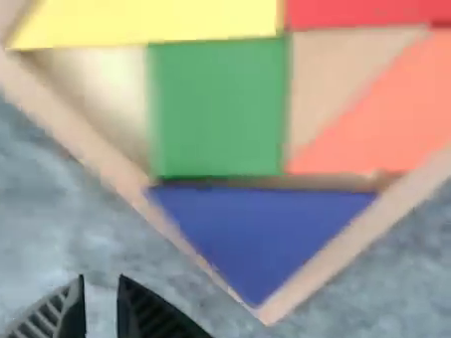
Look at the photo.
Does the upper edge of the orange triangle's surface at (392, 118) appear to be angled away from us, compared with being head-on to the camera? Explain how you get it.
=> Normal (right, down, forward): (0.14, 0.25, -0.96)
Result: no
